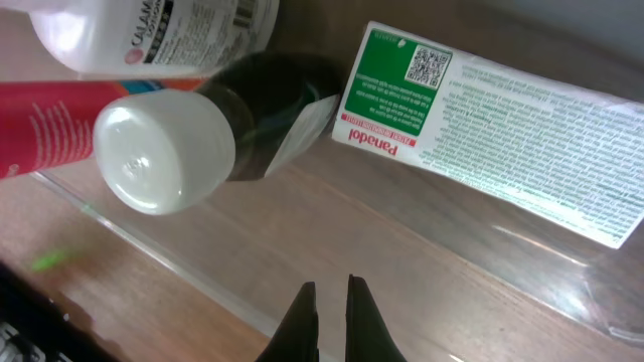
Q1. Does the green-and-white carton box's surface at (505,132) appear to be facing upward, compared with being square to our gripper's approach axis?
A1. yes

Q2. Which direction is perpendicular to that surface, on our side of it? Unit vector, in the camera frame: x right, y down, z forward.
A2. [-0.29, 0.22, -0.93]

